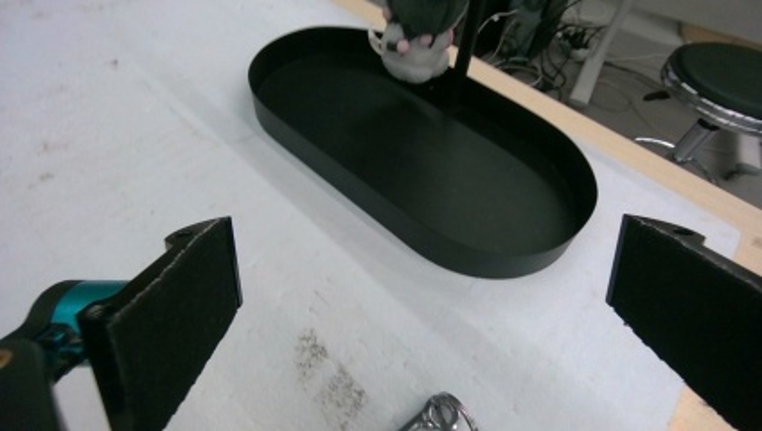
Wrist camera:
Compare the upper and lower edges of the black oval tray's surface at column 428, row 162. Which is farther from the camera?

Upper

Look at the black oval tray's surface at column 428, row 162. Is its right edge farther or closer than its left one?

Farther

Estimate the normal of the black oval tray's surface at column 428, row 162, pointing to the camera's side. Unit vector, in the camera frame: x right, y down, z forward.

x=0.08, y=-0.61, z=-0.79

